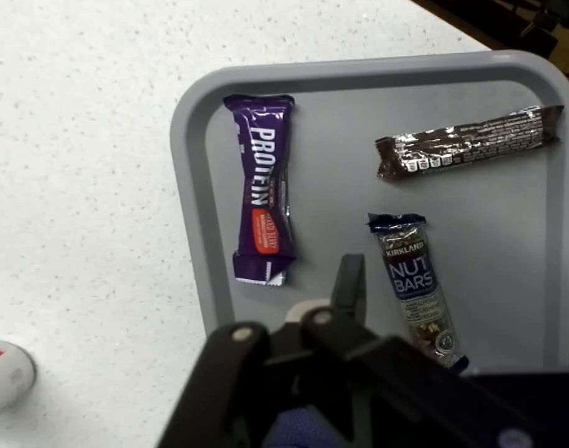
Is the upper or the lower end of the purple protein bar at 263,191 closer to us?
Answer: Upper.
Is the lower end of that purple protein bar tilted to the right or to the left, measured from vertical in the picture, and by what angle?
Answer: Right by 1°.
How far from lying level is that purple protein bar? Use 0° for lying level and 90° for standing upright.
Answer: 3°.
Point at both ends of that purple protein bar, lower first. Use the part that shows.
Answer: 265,286 and 262,93
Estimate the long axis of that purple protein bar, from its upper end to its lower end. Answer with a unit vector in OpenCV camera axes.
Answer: [0.00, 0.98, 0.21]
